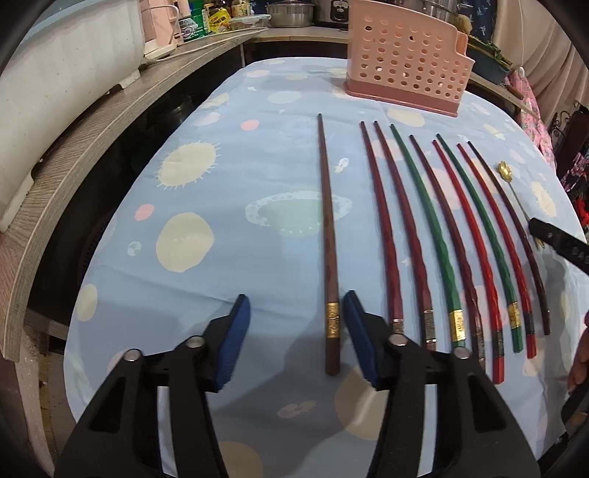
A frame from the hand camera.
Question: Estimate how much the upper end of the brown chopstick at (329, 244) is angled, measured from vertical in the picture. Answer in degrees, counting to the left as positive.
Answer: 3

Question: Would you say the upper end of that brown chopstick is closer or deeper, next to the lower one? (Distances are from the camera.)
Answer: deeper

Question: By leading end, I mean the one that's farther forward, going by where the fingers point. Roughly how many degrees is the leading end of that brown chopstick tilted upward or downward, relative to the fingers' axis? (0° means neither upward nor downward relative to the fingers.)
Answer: 44 degrees up

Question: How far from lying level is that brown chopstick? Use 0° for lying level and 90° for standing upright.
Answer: 0 degrees

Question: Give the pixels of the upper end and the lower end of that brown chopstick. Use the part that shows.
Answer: (318, 113) and (332, 375)

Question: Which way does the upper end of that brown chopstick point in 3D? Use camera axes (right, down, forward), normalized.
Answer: x=0.03, y=-0.86, z=0.50

